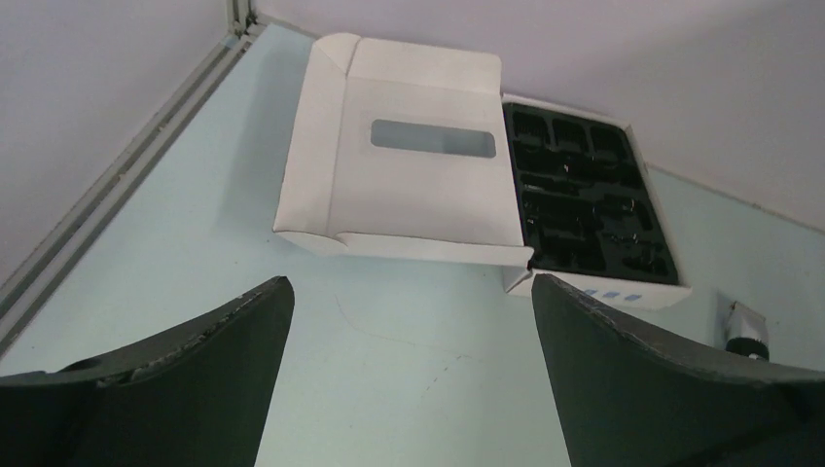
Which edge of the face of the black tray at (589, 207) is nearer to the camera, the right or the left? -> the left edge
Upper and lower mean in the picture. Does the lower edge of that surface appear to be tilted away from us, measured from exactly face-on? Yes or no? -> no
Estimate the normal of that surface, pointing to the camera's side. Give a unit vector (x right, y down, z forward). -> x=0.21, y=-0.53, z=-0.82
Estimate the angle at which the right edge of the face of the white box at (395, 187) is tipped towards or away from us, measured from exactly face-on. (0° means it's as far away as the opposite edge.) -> 6° away from us
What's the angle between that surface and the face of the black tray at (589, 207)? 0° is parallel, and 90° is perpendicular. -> 5°
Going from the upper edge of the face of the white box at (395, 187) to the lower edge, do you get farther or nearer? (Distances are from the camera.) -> nearer
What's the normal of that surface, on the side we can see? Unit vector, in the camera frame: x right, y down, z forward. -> x=0.11, y=-0.54, z=-0.84
